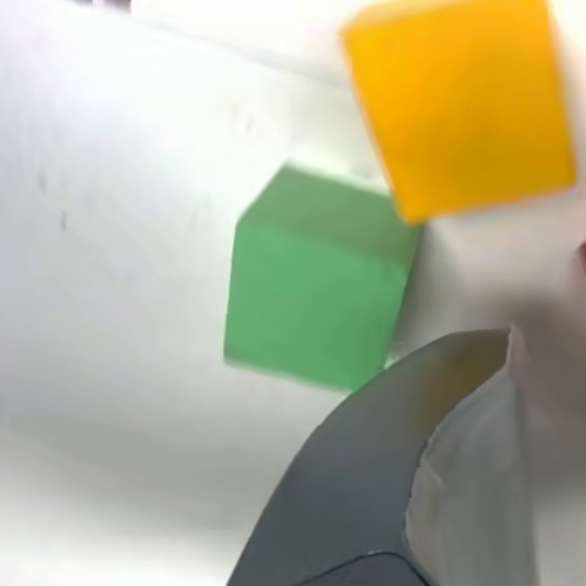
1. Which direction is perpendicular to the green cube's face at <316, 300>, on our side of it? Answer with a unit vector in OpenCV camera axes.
[-0.26, 0.44, -0.86]
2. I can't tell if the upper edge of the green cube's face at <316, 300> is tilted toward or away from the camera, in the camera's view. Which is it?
toward
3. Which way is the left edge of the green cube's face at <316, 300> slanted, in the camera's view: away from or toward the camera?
away
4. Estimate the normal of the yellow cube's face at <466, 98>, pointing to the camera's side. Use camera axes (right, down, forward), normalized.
[-0.26, 0.46, -0.85]
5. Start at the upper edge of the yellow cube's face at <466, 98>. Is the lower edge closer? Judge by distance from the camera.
nope
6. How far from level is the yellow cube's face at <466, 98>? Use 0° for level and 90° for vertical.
0°
